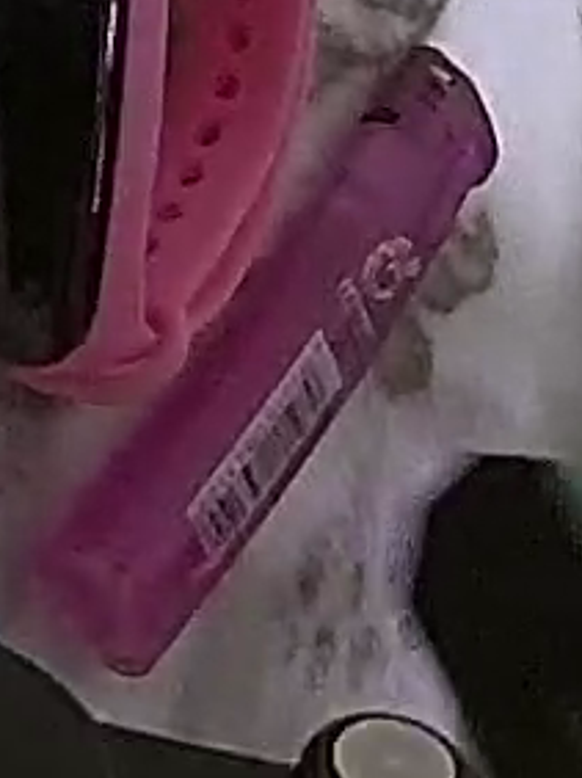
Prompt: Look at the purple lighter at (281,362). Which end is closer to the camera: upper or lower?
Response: Lower.

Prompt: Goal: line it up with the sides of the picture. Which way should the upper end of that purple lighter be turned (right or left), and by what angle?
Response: Turn it left by 35 degrees.

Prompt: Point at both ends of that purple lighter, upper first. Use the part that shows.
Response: (468,72) and (71,636)

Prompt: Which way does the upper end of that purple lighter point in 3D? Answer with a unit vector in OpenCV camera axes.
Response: [0.50, -0.70, 0.51]

